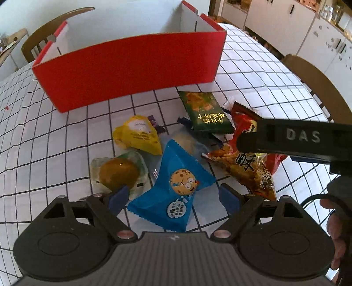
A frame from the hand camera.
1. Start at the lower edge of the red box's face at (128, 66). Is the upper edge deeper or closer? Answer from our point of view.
Closer.
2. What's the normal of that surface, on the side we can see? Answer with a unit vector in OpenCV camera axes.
(0.26, 0.90, -0.36)
